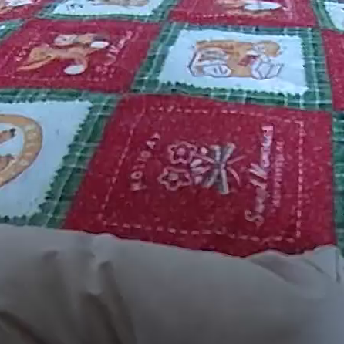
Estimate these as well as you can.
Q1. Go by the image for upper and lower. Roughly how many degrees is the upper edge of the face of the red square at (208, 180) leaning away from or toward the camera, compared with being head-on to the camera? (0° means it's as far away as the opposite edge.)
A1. 48 degrees away

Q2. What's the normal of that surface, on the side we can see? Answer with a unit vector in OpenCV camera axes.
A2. [-0.05, -0.76, -0.65]

